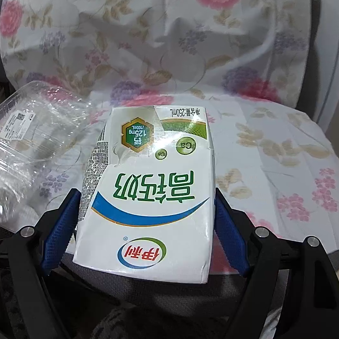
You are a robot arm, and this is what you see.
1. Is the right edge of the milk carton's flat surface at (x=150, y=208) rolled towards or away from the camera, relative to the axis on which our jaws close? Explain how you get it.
Normal (right, down, forward): (-0.06, -0.51, -0.86)
Line between the fingertips: (0.99, -0.01, 0.13)
Result: Towards
